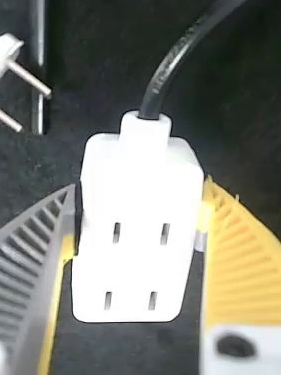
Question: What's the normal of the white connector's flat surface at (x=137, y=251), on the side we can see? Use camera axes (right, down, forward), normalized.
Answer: (0.08, 0.47, -0.88)

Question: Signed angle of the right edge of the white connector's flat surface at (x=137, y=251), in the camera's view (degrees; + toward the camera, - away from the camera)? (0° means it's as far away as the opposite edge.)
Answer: -5

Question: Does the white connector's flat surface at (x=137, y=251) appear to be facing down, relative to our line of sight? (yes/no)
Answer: Yes.

